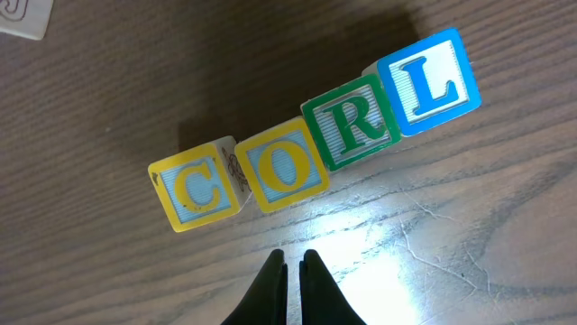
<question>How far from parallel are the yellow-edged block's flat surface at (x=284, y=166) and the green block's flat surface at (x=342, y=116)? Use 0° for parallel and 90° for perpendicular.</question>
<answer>1°</answer>
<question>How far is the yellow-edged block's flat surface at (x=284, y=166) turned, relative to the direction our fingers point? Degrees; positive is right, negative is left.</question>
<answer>-4</answer>
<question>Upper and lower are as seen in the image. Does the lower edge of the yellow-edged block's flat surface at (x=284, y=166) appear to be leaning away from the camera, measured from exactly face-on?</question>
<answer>Yes</answer>
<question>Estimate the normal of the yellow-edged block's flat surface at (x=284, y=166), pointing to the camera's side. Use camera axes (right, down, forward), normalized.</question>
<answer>(-0.07, 0.20, -0.98)</answer>
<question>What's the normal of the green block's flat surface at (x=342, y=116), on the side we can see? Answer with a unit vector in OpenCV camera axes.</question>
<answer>(-0.05, 0.21, -0.98)</answer>
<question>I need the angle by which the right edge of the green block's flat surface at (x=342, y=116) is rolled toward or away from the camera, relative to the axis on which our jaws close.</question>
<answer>3° toward</answer>
